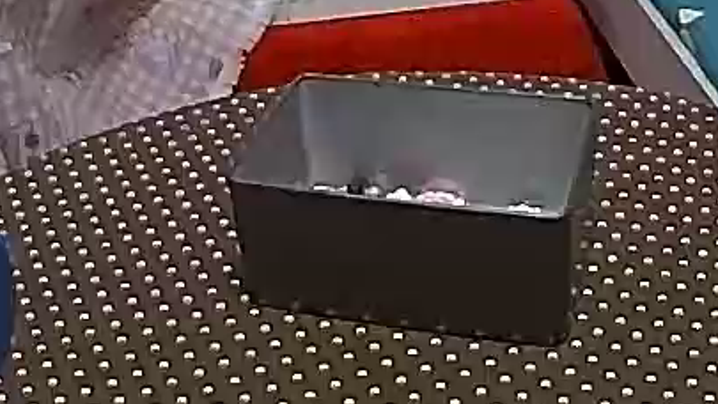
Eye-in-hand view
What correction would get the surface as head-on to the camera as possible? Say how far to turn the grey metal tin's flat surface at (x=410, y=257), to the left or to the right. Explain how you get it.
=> Normal (right, down, forward): x=-0.30, y=0.56, z=-0.77
Result: Turn it 19 degrees to the right
